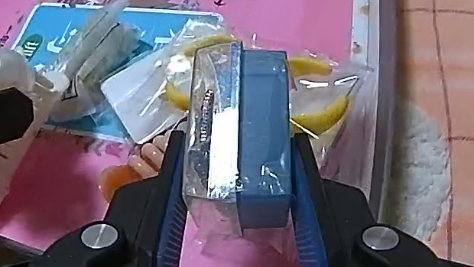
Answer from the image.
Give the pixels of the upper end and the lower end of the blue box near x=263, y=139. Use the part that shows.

x=261, y=49 and x=263, y=228

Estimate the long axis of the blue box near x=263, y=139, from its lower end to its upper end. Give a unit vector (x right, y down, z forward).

(0.02, -0.91, 0.41)

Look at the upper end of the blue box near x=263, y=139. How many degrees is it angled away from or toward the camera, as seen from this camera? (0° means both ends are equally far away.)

25° away.

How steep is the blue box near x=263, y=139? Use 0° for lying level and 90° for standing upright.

10°.

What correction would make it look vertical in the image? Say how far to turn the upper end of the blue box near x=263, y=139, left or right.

Turn it 1° right.

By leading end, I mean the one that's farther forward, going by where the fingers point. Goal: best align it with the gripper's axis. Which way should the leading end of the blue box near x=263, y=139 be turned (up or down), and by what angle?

Turn it 38° down.

